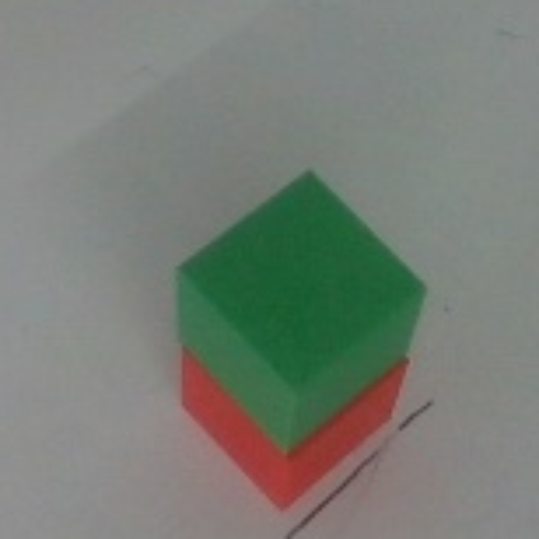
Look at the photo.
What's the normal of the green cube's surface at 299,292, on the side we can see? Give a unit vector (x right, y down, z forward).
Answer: [-0.03, -0.33, -0.94]
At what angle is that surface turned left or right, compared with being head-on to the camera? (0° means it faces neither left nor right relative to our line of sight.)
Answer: Left by 1 degree.
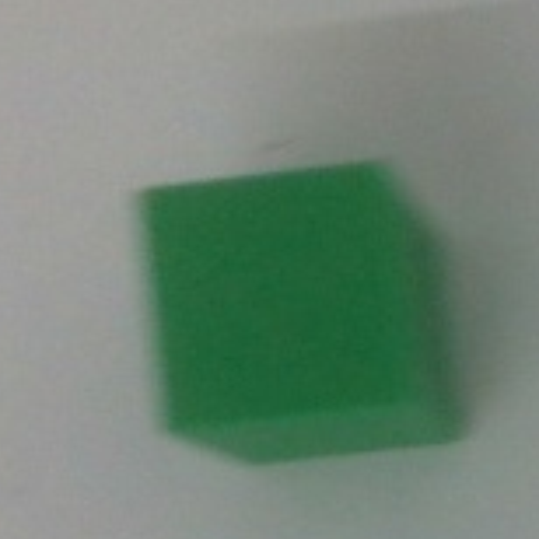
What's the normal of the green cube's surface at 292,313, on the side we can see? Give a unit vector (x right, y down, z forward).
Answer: [-0.27, -0.17, -0.95]
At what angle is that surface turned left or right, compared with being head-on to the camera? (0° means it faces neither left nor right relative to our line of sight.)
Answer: Left by 15 degrees.
